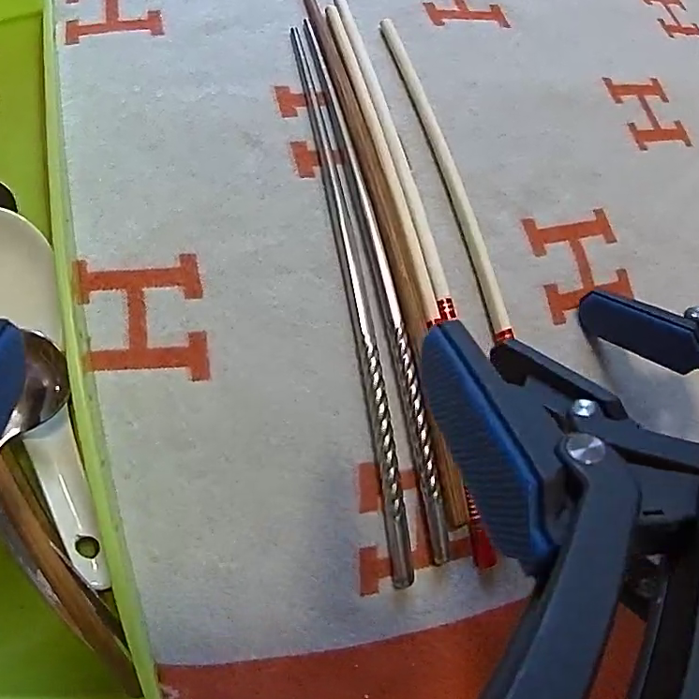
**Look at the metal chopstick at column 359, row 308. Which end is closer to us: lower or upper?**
the lower end

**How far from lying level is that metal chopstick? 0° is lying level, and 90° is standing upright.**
0°

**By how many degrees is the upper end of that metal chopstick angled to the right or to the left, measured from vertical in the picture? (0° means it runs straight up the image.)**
11° to the left

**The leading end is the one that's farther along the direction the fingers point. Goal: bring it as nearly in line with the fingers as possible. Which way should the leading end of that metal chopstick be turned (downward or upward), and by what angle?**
turn it 44° downward

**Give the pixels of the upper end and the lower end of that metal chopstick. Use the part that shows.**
column 293, row 29 and column 404, row 587

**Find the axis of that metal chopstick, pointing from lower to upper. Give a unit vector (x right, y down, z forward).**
[-0.19, -0.96, 0.19]

